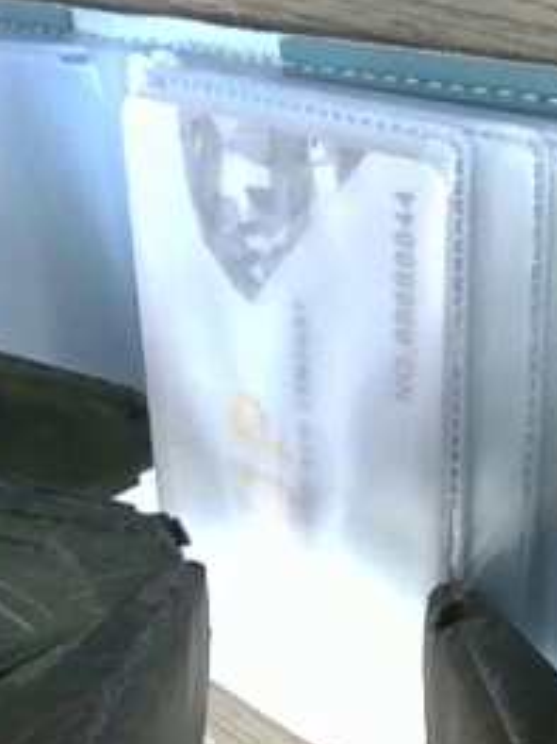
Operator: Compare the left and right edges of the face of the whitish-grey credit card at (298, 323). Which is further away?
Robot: Left.
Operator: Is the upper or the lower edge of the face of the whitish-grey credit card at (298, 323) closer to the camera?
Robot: Upper.
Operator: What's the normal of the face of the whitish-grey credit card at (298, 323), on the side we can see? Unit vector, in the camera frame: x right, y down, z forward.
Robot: [-0.66, 0.35, -0.67]
